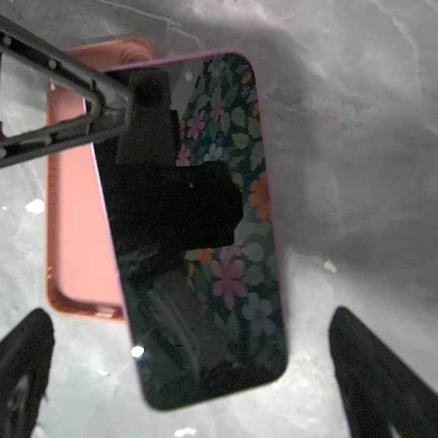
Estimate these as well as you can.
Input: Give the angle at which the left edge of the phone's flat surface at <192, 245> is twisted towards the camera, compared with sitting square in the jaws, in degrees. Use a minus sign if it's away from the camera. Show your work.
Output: Normal (right, down, forward): (0.15, 0.21, -0.97)
Line between the fingertips: (0.99, -0.02, 0.11)
Result: 2
